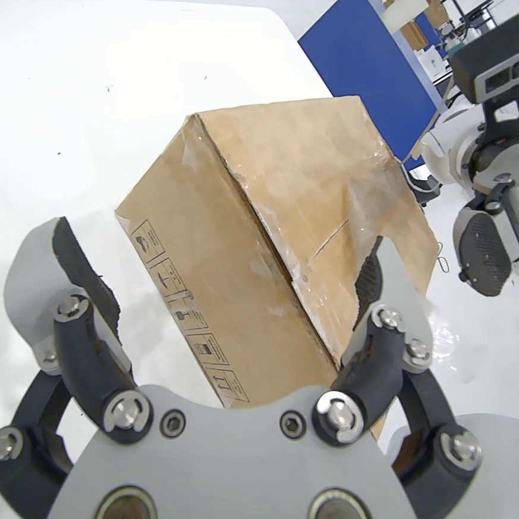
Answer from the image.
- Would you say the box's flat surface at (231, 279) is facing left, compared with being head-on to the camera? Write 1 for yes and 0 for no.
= 1
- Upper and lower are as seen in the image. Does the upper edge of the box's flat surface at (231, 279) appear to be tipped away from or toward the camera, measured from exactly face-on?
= toward
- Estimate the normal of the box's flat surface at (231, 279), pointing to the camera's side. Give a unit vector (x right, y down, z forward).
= [-0.53, 0.42, -0.73]
